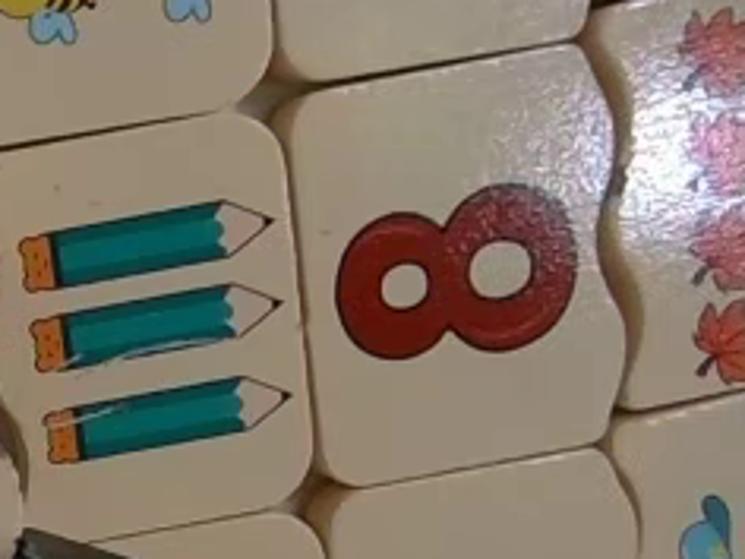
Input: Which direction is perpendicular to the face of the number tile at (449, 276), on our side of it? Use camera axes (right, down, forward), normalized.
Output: [0.47, 0.06, -0.88]
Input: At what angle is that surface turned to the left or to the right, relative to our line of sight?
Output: right by 31 deg
